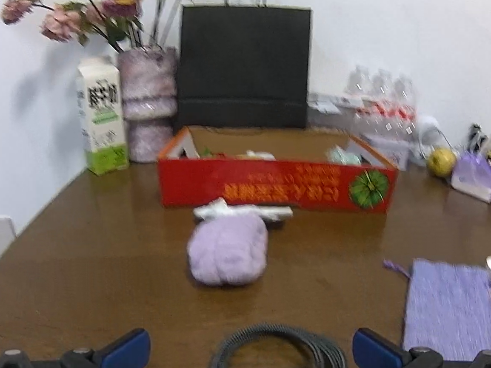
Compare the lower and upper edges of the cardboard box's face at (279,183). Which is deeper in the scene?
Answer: The lower edge
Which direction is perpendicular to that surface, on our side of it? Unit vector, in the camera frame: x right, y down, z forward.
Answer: x=0.00, y=0.38, z=-0.93
